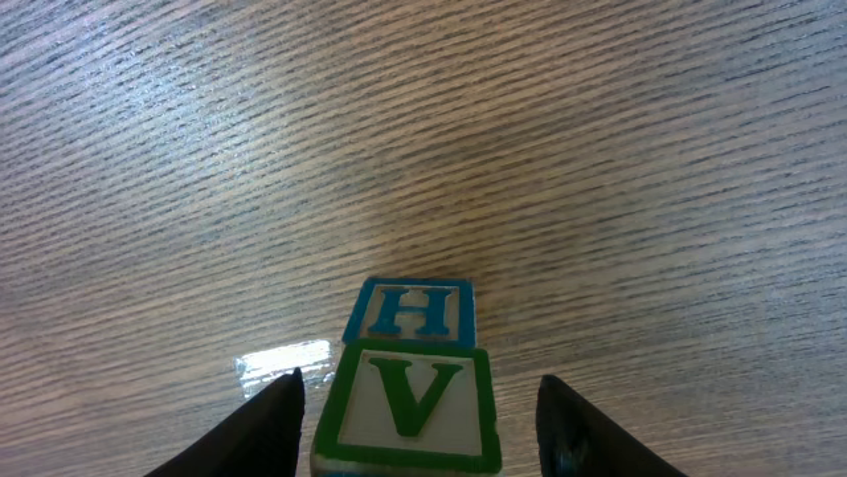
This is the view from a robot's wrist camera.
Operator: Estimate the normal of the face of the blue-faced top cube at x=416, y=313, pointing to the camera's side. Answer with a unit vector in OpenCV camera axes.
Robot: [-0.01, -0.93, -0.37]
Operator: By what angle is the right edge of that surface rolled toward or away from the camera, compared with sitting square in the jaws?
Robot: 1° toward the camera
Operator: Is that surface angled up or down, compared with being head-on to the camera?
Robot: up
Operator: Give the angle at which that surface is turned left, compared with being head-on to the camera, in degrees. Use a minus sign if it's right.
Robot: 2
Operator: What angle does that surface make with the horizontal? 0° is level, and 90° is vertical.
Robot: 88°
